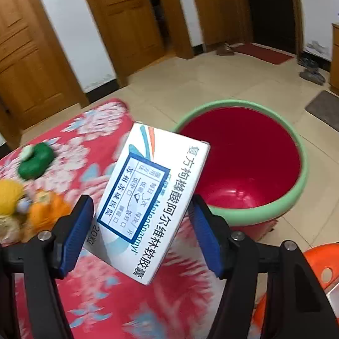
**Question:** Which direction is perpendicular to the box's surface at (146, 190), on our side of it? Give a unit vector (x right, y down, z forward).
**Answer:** x=-0.16, y=-0.12, z=-0.98

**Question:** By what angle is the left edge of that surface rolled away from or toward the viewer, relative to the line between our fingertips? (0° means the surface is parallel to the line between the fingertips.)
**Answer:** Away from the viewer by 18°.

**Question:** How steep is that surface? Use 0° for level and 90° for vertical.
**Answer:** 32°.

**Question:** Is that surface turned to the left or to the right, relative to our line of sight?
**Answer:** To the left.

